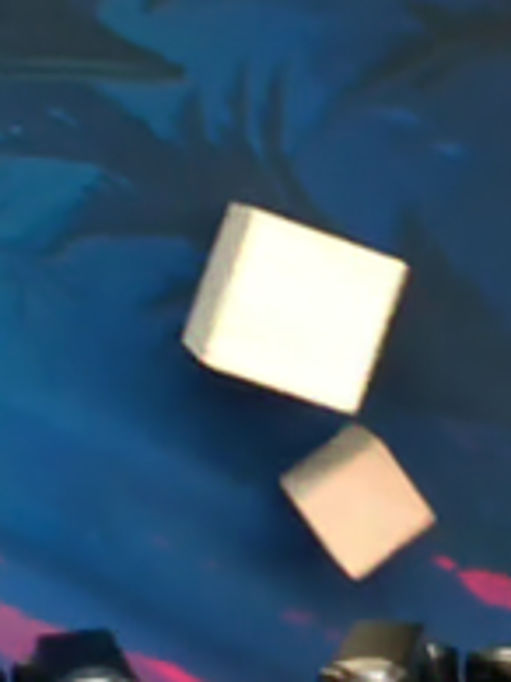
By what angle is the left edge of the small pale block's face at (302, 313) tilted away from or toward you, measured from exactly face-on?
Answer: Toward by 10 degrees
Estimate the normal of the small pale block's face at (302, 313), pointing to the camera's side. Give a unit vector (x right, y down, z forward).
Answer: [0.15, 0.12, -0.98]
